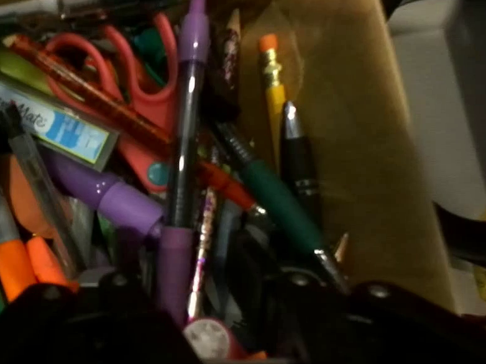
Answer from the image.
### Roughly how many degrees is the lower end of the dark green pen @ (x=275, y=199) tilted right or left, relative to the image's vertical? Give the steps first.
Ends: lower (x=350, y=290); upper (x=207, y=115)
Result: Right by 39 deg.

